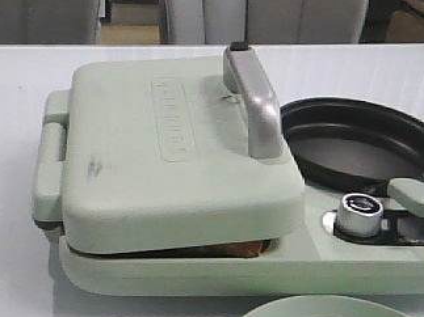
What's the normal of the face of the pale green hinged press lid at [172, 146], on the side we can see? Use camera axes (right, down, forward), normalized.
x=-0.03, y=-0.86, z=-0.51

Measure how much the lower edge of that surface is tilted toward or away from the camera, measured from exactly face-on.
Toward by 61°

